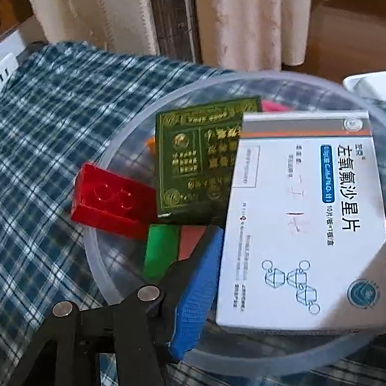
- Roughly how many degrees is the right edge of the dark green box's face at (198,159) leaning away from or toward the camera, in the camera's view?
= Toward the camera by 17°
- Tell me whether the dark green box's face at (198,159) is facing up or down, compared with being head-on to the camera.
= Up
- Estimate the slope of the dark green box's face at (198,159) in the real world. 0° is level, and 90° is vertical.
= 19°
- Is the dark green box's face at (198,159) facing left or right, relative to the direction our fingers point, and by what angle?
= Right by 2°
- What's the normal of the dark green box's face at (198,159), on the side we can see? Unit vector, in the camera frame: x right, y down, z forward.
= [-0.29, -0.25, -0.92]
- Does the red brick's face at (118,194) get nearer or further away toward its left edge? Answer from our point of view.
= Nearer
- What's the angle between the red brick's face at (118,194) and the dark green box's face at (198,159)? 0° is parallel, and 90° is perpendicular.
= 52°
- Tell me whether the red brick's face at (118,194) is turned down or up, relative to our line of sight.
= Up
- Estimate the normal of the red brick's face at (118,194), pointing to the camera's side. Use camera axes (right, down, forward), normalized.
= [0.54, -0.45, -0.71]
